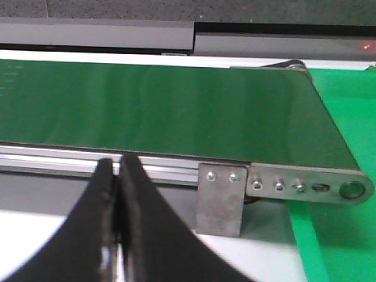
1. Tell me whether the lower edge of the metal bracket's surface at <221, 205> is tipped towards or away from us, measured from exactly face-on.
Away
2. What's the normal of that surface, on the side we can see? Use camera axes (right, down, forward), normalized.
[-0.03, 0.60, -0.80]
